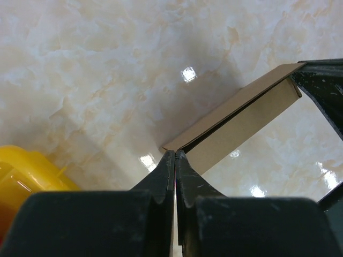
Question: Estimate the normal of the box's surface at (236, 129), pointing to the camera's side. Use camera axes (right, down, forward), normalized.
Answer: x=0.24, y=0.15, z=-0.96

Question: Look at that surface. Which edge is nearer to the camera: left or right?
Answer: the left edge

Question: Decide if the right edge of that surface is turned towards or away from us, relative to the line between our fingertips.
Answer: away from us

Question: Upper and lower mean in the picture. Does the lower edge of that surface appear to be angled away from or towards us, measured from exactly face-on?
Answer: away from us

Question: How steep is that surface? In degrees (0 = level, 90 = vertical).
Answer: 3°

